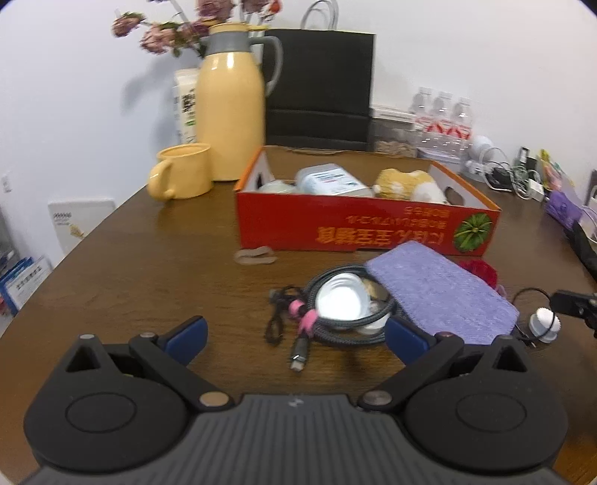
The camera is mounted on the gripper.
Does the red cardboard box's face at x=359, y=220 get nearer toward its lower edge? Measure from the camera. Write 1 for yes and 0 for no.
0
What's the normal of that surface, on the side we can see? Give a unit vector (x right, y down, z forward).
(0.01, 0.56, -0.83)
